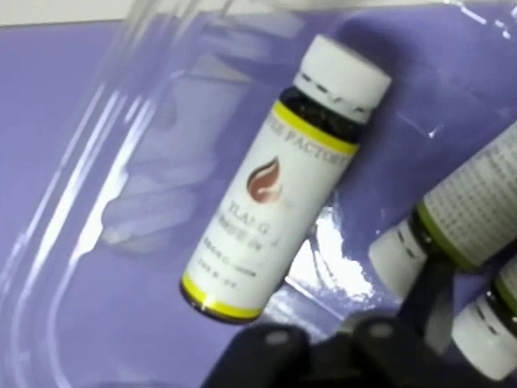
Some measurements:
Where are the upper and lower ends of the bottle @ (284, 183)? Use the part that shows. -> (352, 50) and (215, 319)
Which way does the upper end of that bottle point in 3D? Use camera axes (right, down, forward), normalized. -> (0.41, -0.86, -0.31)
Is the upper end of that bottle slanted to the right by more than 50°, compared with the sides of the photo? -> No
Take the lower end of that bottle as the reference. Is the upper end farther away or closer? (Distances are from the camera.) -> Closer
